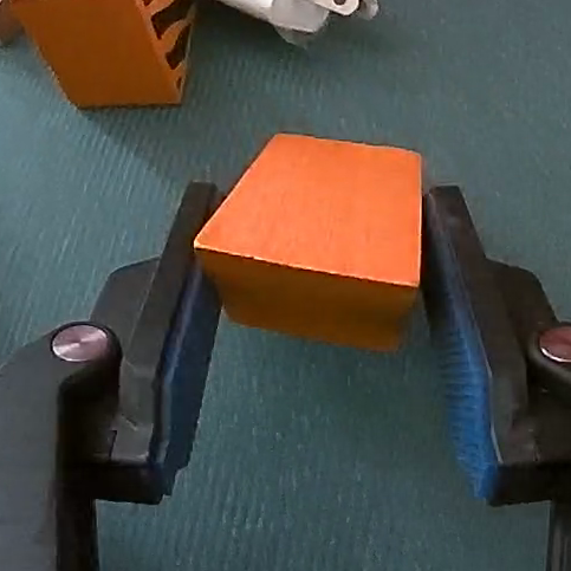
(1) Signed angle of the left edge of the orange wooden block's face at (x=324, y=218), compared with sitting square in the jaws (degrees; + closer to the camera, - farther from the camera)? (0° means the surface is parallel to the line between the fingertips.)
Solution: 4
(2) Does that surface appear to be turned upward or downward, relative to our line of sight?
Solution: Up
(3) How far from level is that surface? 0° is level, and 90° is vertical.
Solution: 30°
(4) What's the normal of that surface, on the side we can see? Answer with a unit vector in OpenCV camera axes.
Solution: x=0.04, y=-0.76, z=-0.65
